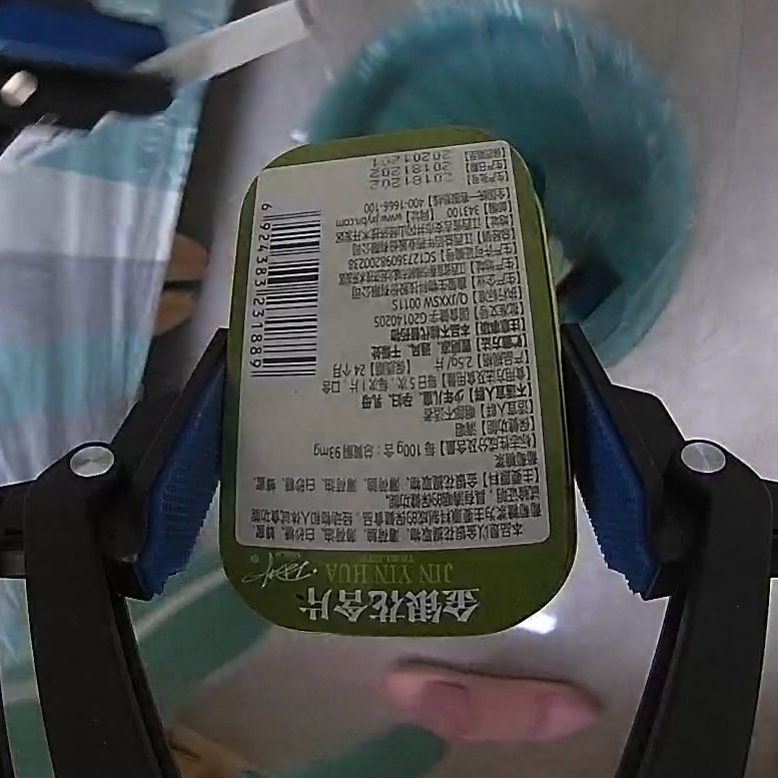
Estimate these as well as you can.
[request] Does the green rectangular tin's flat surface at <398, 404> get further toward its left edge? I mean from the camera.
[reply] yes
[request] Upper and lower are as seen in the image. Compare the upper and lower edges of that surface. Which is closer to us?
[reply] the lower edge
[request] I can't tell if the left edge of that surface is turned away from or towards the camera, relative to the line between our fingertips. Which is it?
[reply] away from the camera
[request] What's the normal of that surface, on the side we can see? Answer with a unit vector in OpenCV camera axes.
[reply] (-0.17, -0.21, -0.96)
